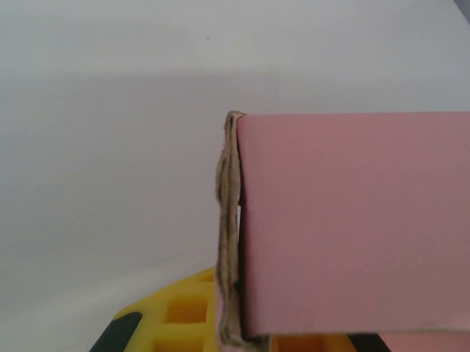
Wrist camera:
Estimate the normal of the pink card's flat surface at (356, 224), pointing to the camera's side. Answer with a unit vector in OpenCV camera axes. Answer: [0.03, -0.38, -0.93]
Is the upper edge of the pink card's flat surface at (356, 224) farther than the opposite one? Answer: Yes.
